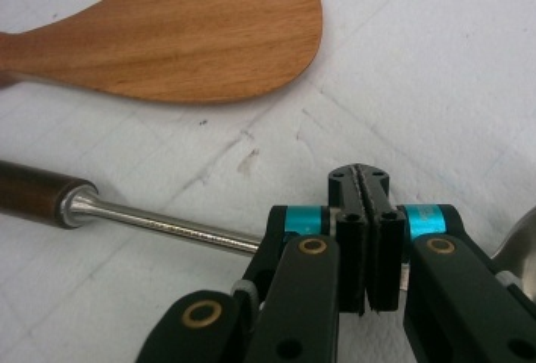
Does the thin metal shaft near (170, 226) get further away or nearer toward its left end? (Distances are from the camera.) Further away
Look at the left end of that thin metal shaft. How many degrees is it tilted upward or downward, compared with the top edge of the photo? 13 degrees upward
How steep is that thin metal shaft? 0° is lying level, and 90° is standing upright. 2 degrees
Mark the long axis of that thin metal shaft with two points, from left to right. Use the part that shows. (64, 201) and (258, 247)
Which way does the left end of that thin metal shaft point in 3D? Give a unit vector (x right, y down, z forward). (-0.95, -0.21, 0.25)
